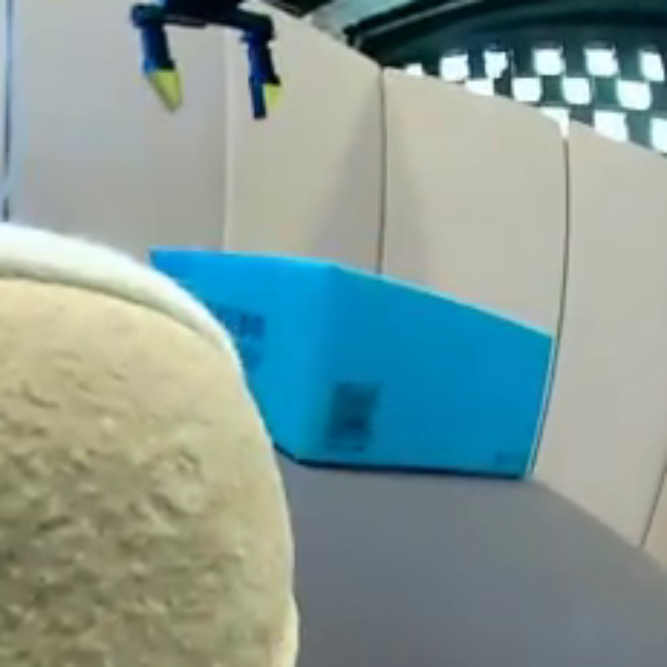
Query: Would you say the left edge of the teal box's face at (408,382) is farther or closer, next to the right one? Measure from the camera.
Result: Closer
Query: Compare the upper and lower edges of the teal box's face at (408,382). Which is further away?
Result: Lower
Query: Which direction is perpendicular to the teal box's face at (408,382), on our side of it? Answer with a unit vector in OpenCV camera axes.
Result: [0.59, 0.15, -0.80]
